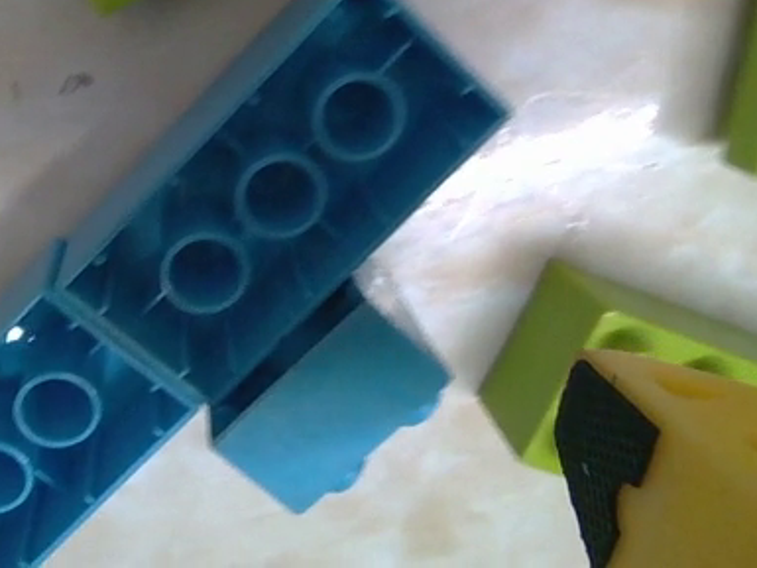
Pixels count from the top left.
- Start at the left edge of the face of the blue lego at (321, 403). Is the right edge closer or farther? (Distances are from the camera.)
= farther
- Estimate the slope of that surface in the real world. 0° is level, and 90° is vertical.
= 6 degrees
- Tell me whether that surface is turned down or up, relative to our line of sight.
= down
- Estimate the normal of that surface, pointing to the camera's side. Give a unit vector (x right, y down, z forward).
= [0.35, 0.47, -0.81]
